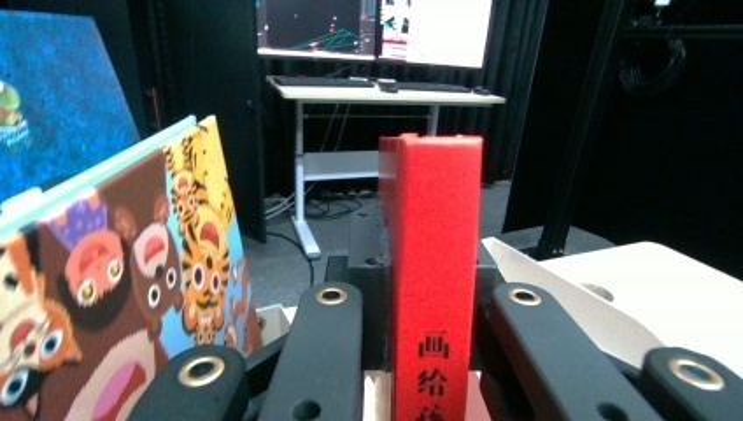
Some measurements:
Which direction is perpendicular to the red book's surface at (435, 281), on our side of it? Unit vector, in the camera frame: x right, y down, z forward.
x=0.07, y=0.16, z=-0.98
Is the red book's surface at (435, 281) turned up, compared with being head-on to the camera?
no
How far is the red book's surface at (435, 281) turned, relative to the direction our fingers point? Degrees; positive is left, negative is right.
-4
